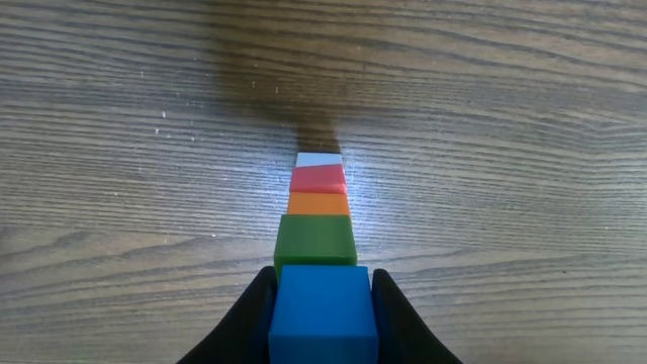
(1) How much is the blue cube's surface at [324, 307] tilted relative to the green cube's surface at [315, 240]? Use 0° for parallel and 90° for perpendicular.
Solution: 0°
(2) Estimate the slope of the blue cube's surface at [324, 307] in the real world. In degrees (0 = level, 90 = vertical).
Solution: 84°
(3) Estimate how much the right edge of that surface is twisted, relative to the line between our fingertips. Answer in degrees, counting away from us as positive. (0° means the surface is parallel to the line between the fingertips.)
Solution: 0
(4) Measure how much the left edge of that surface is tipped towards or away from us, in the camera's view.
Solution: 2° towards us
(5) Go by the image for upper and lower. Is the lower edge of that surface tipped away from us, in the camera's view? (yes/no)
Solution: no
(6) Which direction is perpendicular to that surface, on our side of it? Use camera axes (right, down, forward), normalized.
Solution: x=0.02, y=-0.88, z=-0.47
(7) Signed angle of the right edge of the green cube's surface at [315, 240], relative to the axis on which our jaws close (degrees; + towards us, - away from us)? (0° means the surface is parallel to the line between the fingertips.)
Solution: 0
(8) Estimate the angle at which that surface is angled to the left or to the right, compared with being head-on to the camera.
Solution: 1° to the right
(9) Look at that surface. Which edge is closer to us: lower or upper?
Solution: the lower edge
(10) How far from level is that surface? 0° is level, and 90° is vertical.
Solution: 84°
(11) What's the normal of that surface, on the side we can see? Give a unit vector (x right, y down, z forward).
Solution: x=0.03, y=-0.88, z=-0.47
